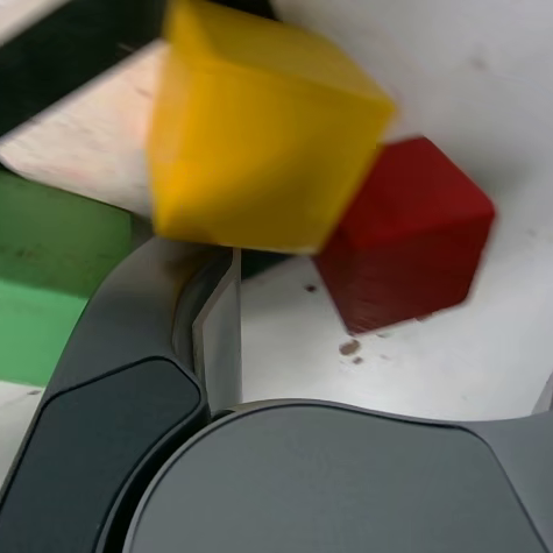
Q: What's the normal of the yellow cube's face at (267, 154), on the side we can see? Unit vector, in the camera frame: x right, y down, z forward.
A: (0.26, 0.70, -0.66)
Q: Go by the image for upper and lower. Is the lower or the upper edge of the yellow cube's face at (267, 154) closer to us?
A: The upper edge
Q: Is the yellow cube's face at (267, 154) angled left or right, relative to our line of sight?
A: Right
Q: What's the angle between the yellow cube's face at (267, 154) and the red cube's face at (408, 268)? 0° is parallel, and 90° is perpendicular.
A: 2 degrees
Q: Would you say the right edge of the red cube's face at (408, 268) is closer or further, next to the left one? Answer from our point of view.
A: Further
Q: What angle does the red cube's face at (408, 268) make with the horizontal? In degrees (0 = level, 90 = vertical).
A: 1 degree
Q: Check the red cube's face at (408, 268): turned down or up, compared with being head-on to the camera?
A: Down
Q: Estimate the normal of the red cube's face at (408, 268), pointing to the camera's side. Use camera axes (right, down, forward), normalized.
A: (0.29, 0.68, -0.67)
